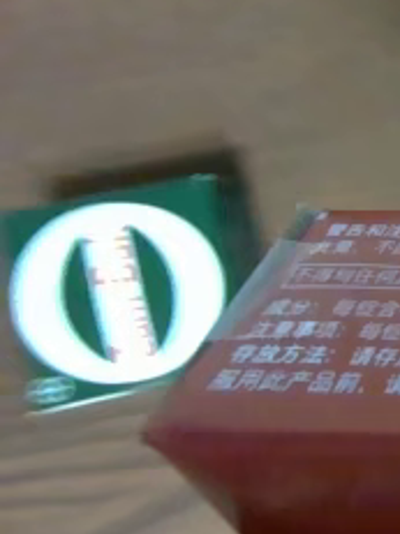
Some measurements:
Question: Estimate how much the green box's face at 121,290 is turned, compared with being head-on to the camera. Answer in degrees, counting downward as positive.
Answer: 6

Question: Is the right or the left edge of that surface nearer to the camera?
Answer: Right.

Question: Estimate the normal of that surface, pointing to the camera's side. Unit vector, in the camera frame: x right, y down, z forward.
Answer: [-0.49, 0.06, -0.87]

